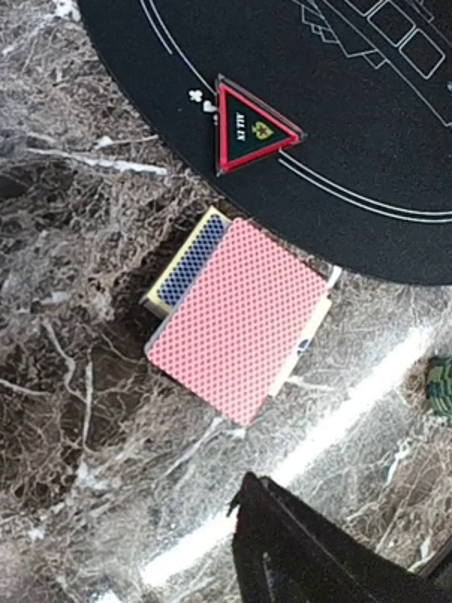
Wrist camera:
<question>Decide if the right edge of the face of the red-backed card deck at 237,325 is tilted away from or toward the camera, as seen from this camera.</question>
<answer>Away.</answer>
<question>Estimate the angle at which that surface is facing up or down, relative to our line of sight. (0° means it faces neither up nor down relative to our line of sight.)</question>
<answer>6 degrees up.</answer>
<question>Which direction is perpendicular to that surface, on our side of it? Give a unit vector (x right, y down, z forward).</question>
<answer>x=0.32, y=-0.14, z=-0.94</answer>
